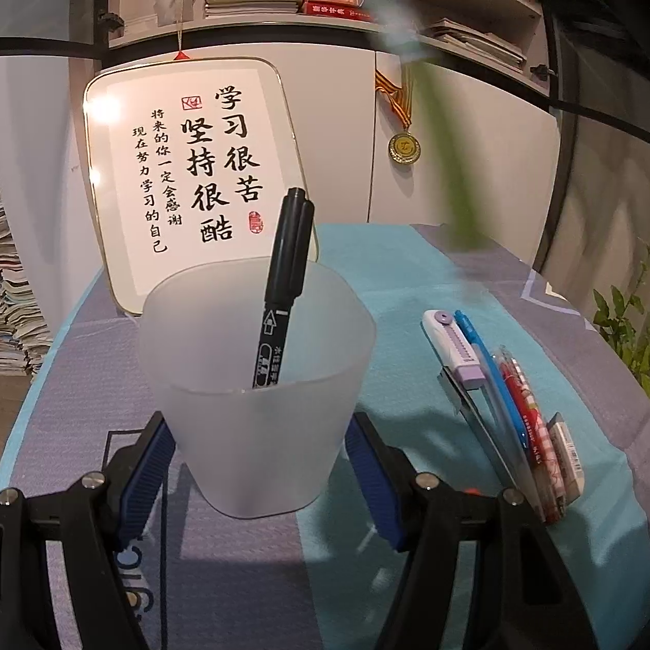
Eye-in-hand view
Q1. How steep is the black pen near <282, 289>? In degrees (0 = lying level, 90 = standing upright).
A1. 63°.

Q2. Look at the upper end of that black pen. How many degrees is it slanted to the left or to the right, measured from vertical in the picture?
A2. 12° right.

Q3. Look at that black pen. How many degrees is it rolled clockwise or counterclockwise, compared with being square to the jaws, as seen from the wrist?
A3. 10° CW.

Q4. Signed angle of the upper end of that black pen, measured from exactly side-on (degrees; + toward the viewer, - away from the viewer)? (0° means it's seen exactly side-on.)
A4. 7

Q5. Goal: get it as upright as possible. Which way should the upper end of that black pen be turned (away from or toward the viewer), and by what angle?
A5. Turn it 25° toward the viewer.

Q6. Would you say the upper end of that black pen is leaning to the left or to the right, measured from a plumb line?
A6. Right.

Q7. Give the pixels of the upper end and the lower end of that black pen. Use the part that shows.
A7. <302, 189> and <261, 389>

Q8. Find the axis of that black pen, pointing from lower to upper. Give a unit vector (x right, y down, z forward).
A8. (0.24, -0.95, -0.19)

